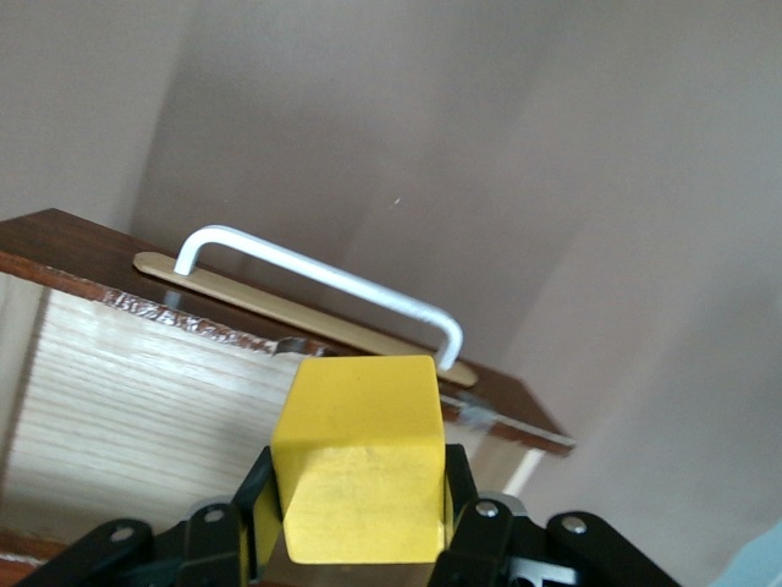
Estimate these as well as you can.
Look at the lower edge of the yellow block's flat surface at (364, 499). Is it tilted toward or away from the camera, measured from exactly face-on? Away from the camera.
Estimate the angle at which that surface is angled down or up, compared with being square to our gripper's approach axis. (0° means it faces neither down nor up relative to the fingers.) 12° down.
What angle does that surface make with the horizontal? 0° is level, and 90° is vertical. 8°.
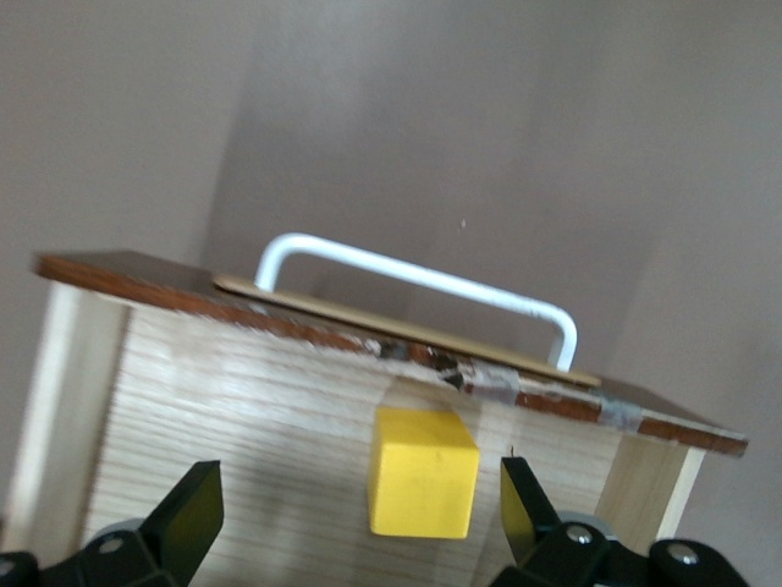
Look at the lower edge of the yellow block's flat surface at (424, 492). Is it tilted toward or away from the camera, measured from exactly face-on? Away from the camera.
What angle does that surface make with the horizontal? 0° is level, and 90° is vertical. 5°.
